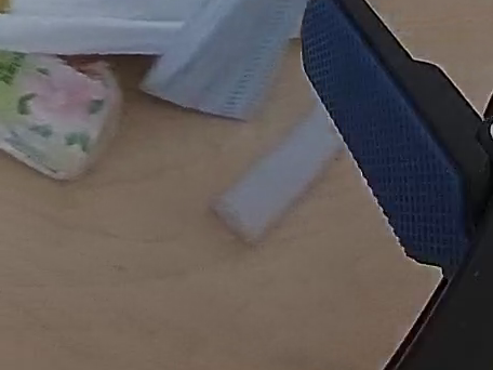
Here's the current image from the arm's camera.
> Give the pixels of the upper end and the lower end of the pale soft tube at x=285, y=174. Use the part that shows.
x=337, y=114 and x=230, y=231
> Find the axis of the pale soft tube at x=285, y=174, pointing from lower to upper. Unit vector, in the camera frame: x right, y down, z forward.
[0.59, -0.62, 0.52]
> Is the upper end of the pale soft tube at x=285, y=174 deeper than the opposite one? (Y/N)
Y
